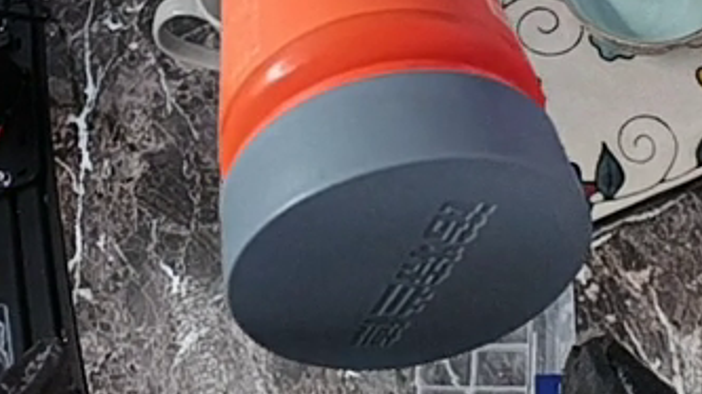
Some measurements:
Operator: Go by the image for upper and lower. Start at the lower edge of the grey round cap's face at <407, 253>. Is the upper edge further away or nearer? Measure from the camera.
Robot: nearer
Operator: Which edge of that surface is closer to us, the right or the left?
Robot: the left edge
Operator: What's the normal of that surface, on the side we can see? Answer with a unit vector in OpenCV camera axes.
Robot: x=0.13, y=0.73, z=-0.67
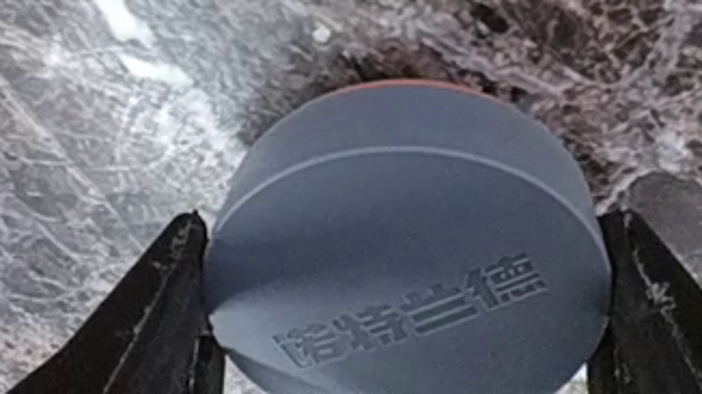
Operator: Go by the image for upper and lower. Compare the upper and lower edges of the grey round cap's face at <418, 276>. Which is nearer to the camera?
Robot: the upper edge
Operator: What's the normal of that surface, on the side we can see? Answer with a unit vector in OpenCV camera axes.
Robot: x=-0.08, y=0.54, z=-0.84
